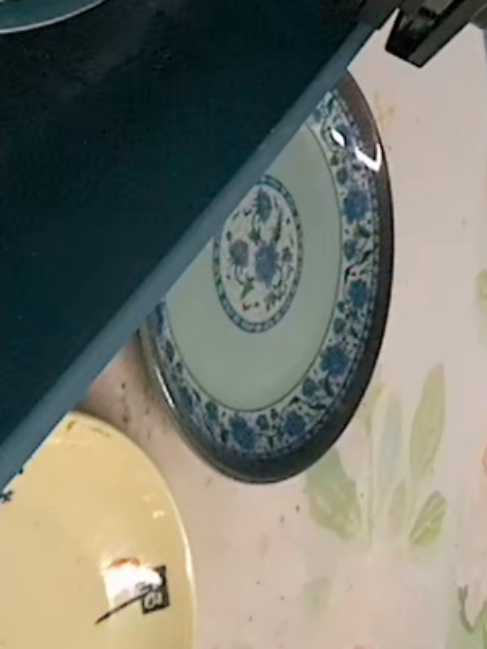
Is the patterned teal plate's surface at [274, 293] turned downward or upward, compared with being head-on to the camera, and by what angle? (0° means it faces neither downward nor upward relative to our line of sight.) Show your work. Normal (right, down, forward): [0.77, 0.07, -0.63]
Result: Down by 5°
